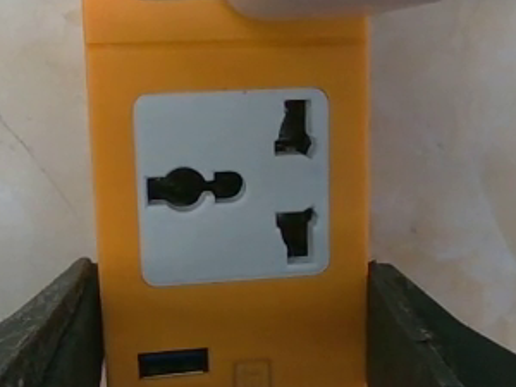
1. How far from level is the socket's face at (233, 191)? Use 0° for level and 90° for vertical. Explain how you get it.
Normal (right, down, forward): (0.17, 0.21, -0.96)
Up: (0.16, 0.20, -0.97)
Result: 1 deg
